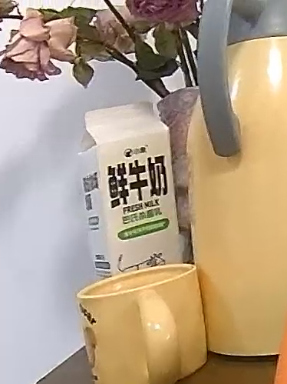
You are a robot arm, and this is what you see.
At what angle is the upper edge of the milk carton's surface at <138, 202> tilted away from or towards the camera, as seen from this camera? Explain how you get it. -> Normal (right, down, forward): x=0.28, y=-0.07, z=-0.96
Result: 3° away from the camera.
